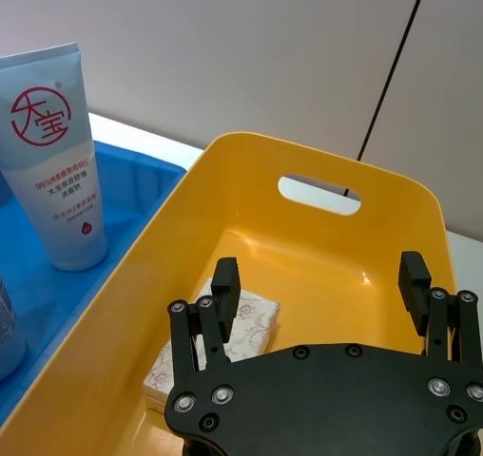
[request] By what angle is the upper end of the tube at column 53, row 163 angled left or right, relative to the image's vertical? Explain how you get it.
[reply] Ends: upper column 25, row 39; lower column 76, row 271
Result: 12 deg left
